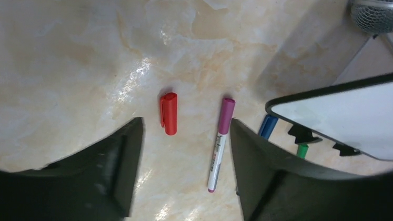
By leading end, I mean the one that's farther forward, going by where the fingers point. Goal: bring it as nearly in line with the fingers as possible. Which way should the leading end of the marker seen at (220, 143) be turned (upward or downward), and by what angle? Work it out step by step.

Ends: upper (229, 98); lower (210, 192)
Axis, lower to upper (right, down, forward): [0.09, -0.81, -0.58]
Fingers: [-0.03, -0.81, 0.59]
Result: turn it 72° downward

